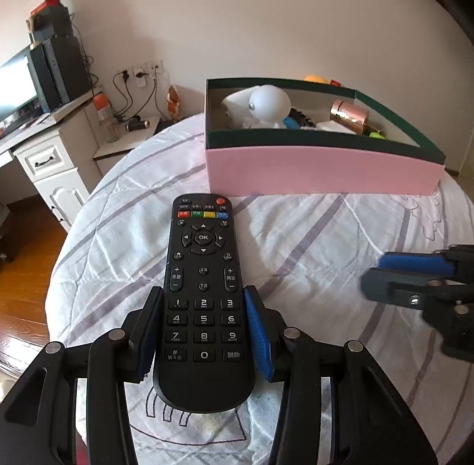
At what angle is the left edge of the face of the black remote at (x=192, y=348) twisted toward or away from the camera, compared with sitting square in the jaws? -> toward by 2°
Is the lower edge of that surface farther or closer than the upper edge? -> closer
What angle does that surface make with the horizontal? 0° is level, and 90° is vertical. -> 10°
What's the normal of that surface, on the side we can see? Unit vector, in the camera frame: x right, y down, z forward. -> (0.16, -0.70, -0.70)
